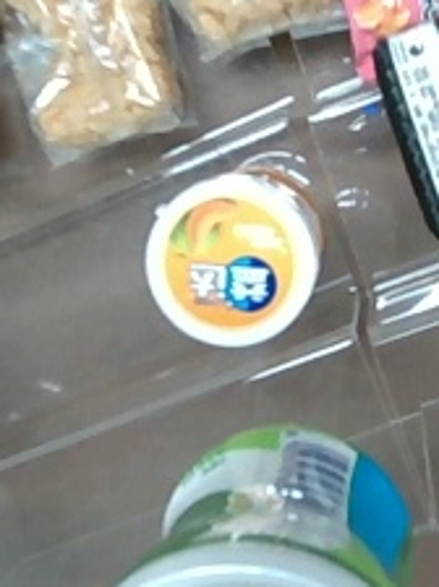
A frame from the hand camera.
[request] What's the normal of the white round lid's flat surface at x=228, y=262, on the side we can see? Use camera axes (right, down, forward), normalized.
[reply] x=-0.14, y=0.18, z=-0.97
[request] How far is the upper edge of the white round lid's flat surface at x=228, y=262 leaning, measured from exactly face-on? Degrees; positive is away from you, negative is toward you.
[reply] -9
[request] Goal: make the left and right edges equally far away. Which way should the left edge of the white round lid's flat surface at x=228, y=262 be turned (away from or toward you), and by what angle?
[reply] turn it 8 degrees toward me
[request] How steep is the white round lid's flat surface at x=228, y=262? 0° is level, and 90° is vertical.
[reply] 2 degrees
